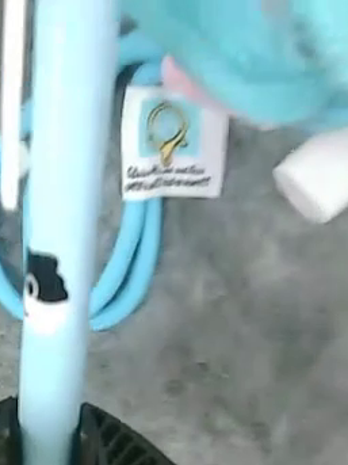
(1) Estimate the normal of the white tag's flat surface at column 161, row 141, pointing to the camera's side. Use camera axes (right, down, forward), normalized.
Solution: [0.30, 0.07, -0.95]
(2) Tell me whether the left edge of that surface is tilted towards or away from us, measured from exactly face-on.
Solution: towards
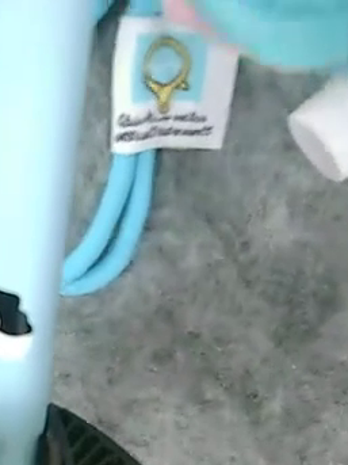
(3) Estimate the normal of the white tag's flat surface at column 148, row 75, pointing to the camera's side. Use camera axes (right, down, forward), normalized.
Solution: [0.32, 0.20, -0.92]
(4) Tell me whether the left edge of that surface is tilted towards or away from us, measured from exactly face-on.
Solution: towards
